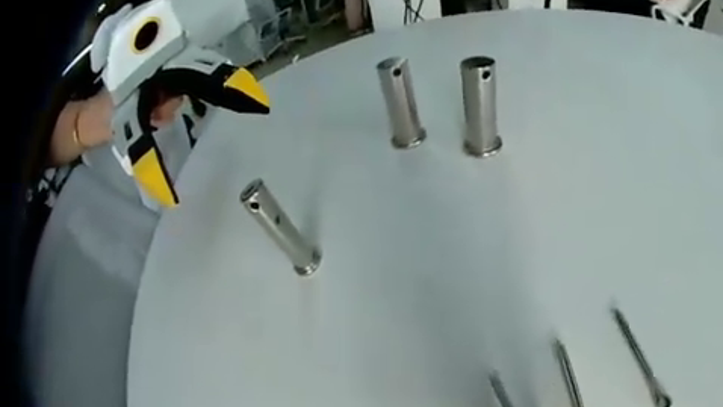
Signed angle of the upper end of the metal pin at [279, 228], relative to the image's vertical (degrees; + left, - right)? 39
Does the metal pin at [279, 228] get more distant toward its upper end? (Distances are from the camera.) No
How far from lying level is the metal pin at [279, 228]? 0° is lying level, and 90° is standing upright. 88 degrees
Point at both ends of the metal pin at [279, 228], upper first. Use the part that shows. [247, 186] and [315, 269]
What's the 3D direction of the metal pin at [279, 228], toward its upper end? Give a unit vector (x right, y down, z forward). (-0.33, -0.65, -0.69)
